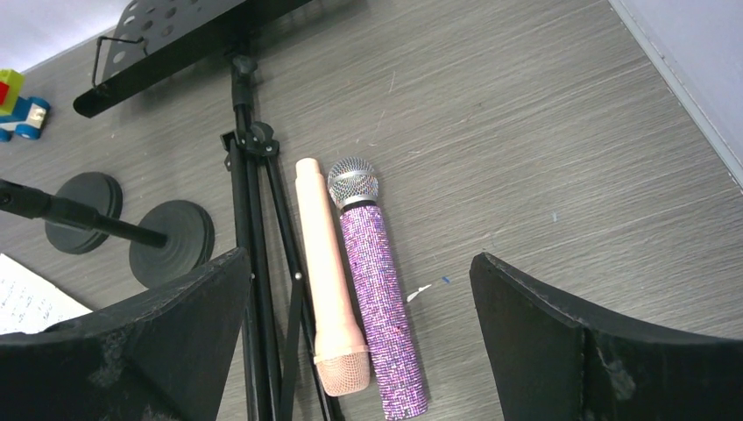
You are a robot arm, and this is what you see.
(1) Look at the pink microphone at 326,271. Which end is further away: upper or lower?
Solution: upper
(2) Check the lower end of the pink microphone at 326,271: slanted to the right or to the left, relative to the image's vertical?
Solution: right
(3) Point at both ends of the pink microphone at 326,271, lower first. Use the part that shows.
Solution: 348,393 and 305,158
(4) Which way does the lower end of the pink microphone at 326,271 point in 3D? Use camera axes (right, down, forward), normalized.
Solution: [0.23, 0.86, -0.45]
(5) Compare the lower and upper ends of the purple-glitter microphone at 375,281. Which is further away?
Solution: upper
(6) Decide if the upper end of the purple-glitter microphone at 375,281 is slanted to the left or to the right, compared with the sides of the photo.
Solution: left
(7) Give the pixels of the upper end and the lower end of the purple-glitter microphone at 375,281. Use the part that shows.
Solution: 349,157 and 405,418
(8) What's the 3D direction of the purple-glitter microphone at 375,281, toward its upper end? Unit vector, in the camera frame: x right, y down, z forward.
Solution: [-0.21, -0.93, 0.31]
